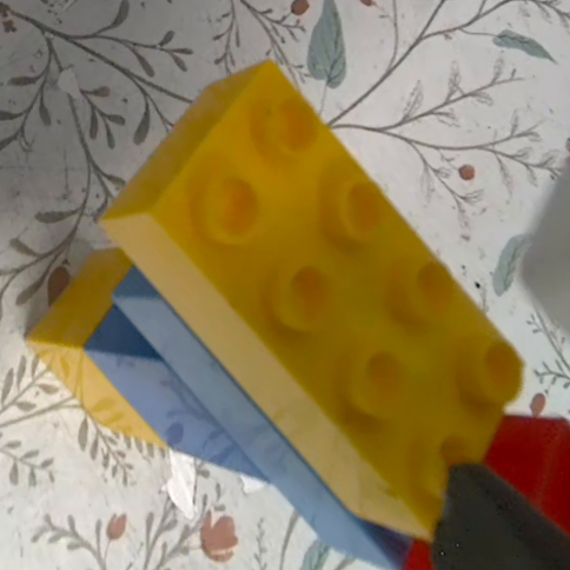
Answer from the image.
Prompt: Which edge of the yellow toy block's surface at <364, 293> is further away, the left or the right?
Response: the right edge

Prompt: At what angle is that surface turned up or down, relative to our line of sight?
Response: 1 degree up

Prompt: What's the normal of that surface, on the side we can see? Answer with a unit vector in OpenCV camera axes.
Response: [0.54, -0.01, -0.84]

